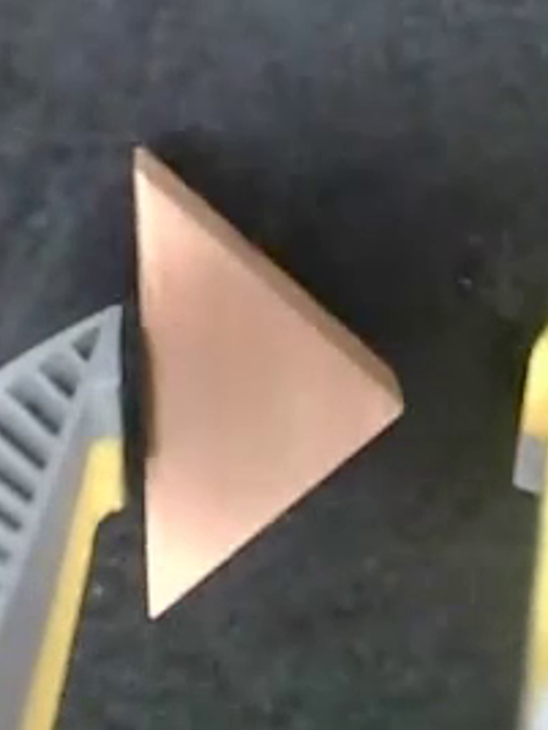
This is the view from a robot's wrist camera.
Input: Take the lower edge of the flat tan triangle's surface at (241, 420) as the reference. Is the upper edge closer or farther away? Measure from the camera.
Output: Closer.
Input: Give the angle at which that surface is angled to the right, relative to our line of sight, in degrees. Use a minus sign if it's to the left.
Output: -5
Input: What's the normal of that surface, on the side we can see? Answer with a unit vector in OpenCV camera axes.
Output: [-0.06, 0.44, -0.90]
